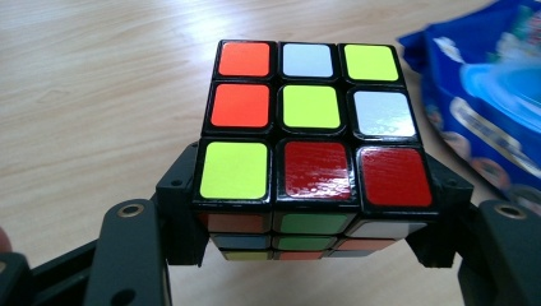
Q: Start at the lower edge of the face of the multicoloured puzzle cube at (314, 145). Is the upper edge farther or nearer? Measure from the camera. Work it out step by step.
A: Normal (right, down, forward): [0.01, -0.45, -0.89]
Result: farther
